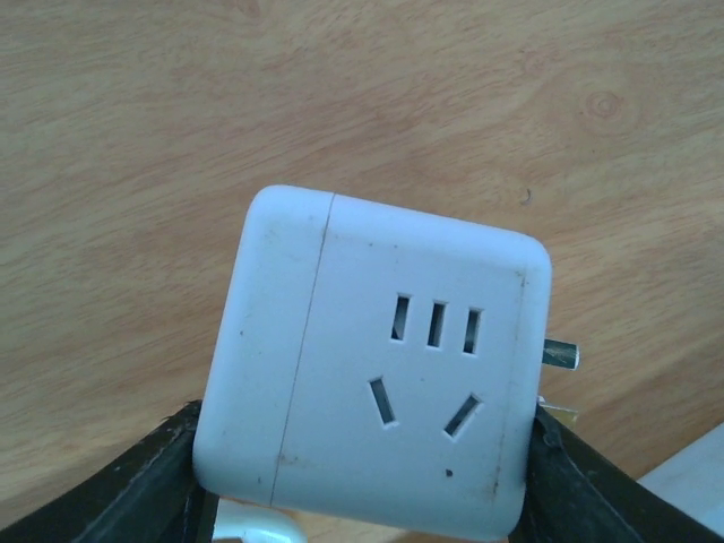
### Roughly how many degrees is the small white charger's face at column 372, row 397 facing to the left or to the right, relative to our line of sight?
to the right by 6 deg

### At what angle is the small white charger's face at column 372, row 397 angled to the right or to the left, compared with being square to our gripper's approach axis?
to the right by 6 deg

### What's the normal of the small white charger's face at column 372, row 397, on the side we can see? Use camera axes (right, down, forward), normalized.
(0.09, -0.13, -0.99)

